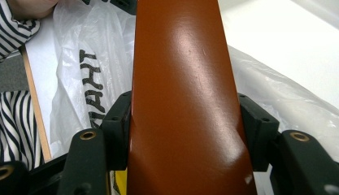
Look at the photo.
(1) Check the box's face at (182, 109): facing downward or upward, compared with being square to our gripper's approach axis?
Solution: Up
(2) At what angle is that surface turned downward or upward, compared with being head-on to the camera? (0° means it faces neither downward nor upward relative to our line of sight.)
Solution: 20 deg up
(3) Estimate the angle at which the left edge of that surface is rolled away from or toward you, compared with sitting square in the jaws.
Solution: 1 deg toward
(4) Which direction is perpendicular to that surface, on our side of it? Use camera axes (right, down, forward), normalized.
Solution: [0.04, -0.40, -0.92]
